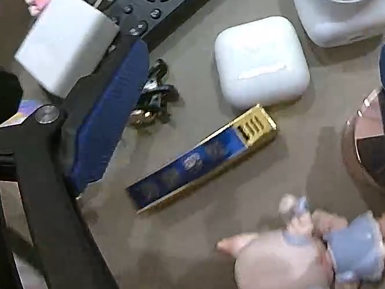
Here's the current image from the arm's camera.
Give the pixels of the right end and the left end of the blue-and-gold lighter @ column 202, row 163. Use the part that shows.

column 270, row 115 and column 132, row 205

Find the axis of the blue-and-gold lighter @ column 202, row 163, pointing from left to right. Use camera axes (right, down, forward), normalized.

x=0.80, y=-0.57, z=-0.19

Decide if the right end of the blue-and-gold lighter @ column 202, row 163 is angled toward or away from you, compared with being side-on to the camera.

Toward

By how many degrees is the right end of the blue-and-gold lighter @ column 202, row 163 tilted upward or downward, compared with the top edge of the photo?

33° up

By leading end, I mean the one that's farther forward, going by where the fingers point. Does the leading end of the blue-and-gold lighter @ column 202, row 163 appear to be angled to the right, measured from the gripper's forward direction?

Yep

